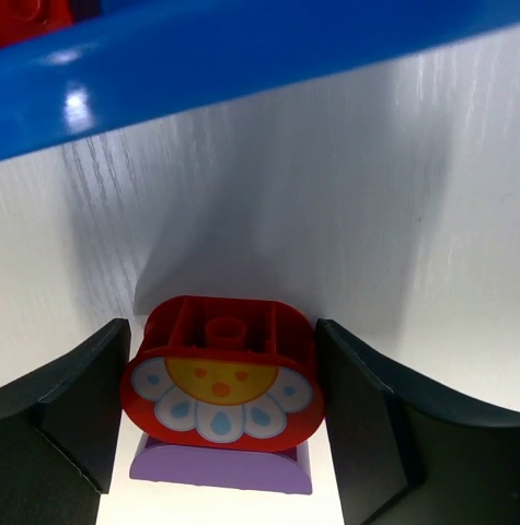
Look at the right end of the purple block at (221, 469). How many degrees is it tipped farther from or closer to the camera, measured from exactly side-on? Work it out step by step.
Ends: right (311, 477); left (131, 460)
Axis, left to right (right, down, forward): [1.00, 0.06, 0.00]
Result: 3° closer.

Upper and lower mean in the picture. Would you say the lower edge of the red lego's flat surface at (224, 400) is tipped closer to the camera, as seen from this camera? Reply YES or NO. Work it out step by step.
Normal (right, down, forward): [-0.03, 0.39, -0.92]
Result: NO

